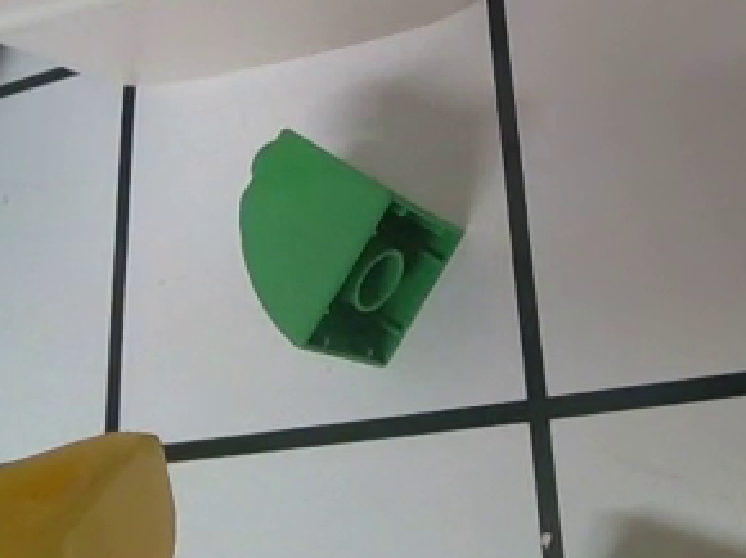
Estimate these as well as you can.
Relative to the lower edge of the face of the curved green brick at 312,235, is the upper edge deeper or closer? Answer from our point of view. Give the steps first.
Normal (right, down, forward): (-0.46, -0.19, -0.87)
Result: deeper
